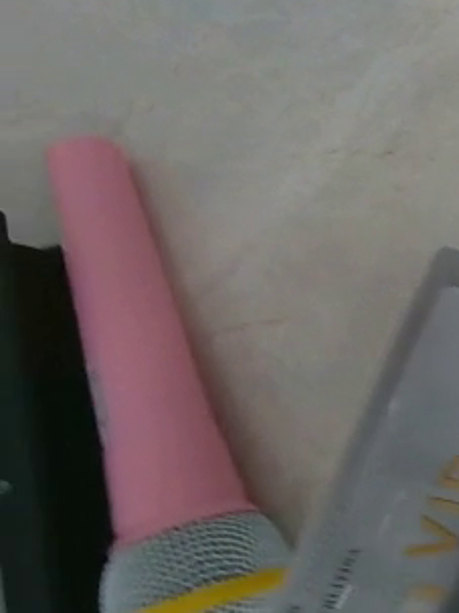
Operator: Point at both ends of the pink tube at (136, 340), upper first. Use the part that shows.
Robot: (87, 138) and (182, 529)
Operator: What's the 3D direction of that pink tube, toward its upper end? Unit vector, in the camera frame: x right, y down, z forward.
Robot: x=-0.20, y=-0.87, z=0.45
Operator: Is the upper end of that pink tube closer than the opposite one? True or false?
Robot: False.
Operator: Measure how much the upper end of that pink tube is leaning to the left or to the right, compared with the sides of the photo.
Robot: 14 degrees left.
